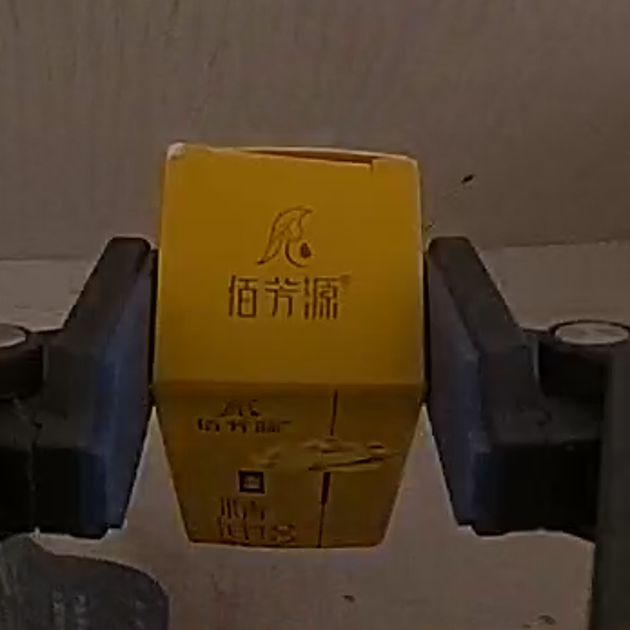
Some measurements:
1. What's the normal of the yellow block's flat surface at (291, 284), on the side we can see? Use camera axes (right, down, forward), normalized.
(0.09, -0.42, -0.90)
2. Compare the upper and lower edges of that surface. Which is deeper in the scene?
the upper edge
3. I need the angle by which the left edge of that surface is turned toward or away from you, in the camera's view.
5 degrees toward me
